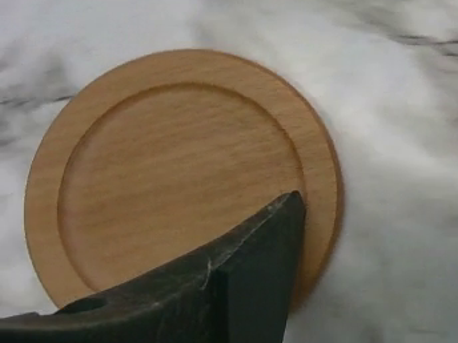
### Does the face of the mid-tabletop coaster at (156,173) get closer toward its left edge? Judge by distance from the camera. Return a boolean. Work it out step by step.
Normal (right, down, forward): [-0.28, -0.07, -0.96]
Result: False

